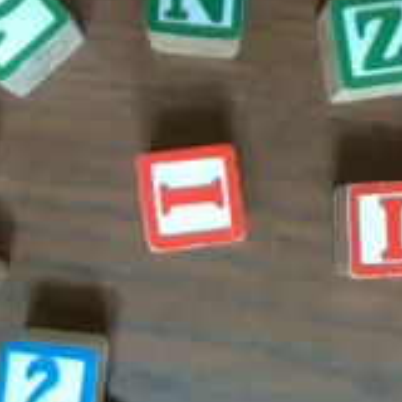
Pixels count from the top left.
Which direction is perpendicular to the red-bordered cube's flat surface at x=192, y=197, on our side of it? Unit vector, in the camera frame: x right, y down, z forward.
x=-0.01, y=-0.01, z=-1.00
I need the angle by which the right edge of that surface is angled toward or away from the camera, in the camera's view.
1° toward the camera
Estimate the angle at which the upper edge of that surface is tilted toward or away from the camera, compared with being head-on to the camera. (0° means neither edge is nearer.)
1° away from the camera
